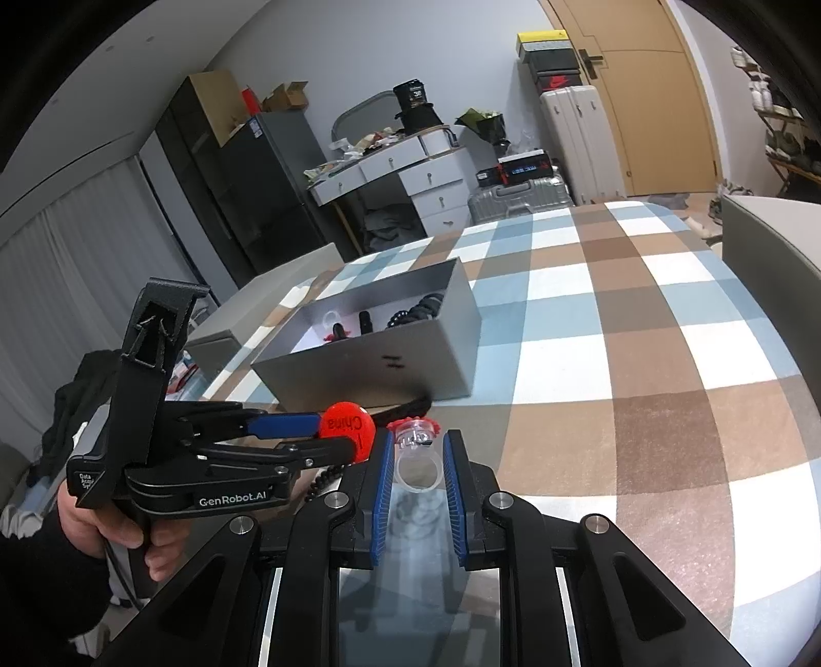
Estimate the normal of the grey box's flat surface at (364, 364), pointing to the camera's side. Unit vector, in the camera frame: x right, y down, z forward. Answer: x=-0.24, y=0.55, z=-0.80
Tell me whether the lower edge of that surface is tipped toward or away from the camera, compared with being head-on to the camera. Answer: away from the camera
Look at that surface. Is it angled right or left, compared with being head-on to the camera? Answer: left
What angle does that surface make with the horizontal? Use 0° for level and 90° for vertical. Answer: 88 degrees
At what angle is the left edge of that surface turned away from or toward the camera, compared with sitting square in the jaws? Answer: 13 degrees away from the camera
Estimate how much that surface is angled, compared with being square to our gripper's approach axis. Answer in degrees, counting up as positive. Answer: -24
